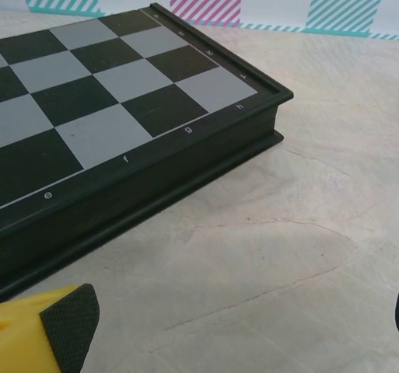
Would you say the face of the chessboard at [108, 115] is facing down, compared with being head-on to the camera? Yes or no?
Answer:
no
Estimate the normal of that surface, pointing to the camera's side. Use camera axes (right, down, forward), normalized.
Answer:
(-0.03, -0.62, -0.78)
